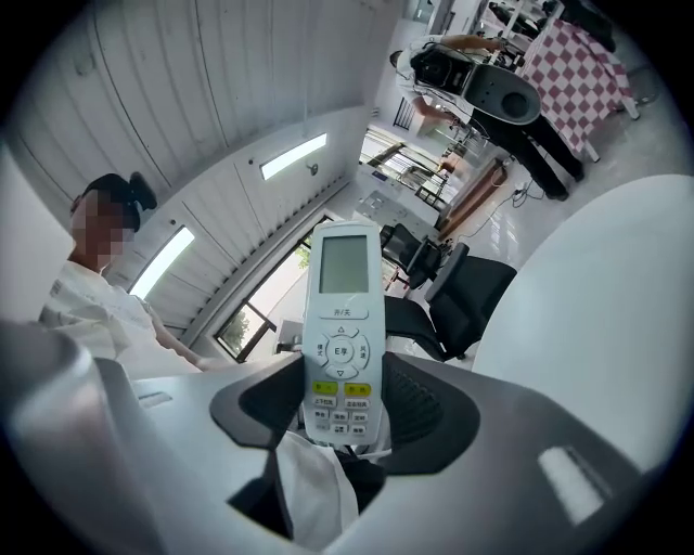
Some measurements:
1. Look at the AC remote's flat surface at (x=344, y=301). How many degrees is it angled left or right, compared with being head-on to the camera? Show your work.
Normal (right, down, forward): x=-0.06, y=-0.32, z=-0.95
Result: 5° left
